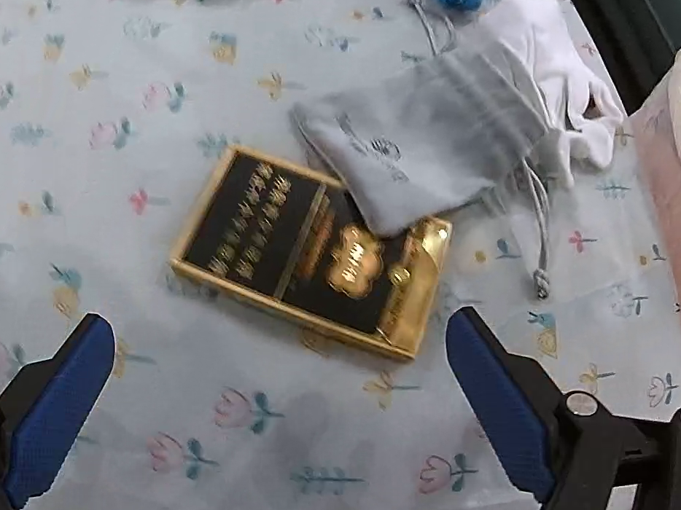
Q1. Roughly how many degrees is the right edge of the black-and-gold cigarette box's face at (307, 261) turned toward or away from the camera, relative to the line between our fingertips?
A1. toward by 1°

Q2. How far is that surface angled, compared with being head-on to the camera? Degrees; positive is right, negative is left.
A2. 4

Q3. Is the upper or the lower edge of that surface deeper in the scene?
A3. upper

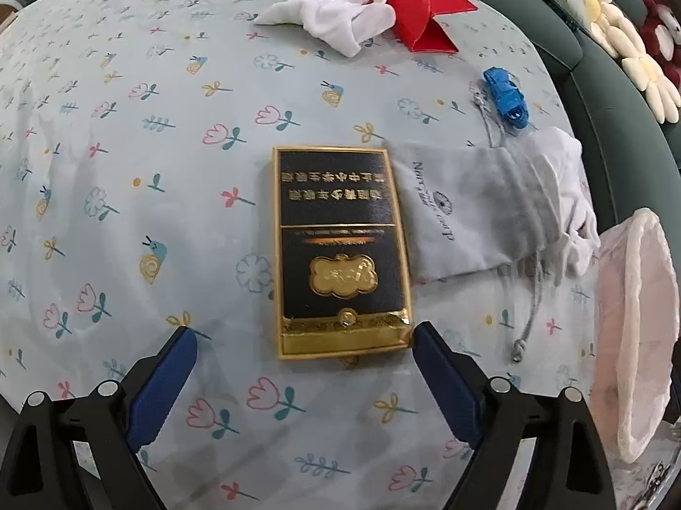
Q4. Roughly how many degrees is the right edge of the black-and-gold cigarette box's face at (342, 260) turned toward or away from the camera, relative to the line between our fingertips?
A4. away by 2°

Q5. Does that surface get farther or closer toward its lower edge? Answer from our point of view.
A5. closer

